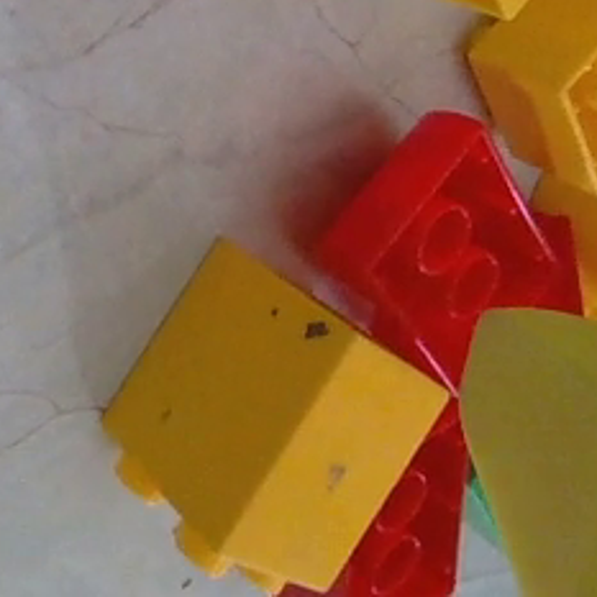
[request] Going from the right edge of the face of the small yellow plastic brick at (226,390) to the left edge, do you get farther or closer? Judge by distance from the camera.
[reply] Farther
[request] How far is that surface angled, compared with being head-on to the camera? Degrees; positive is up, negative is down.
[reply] 15
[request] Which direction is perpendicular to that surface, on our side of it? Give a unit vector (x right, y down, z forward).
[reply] x=-0.49, y=-0.27, z=-0.83
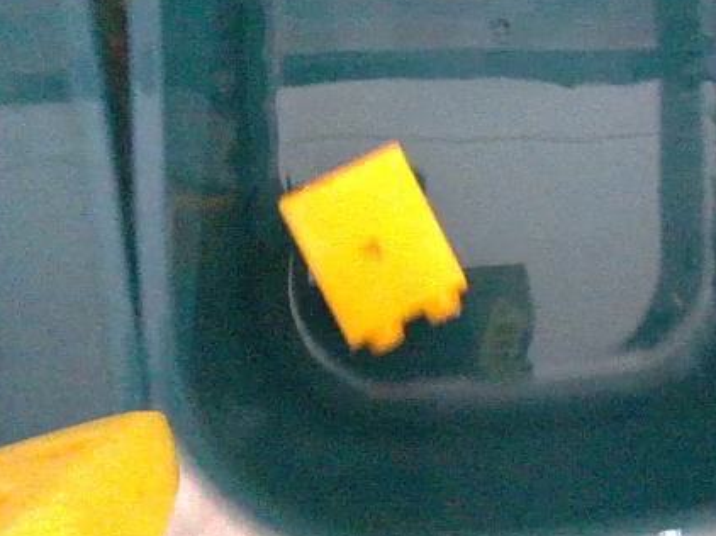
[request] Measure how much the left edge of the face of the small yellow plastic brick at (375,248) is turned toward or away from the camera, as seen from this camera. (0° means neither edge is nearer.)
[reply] Toward the camera by 1 degree
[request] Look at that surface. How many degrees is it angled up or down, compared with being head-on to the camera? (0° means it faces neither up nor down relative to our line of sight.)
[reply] Down by 3 degrees
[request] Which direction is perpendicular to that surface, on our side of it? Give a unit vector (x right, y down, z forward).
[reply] x=0.00, y=0.09, z=-1.00
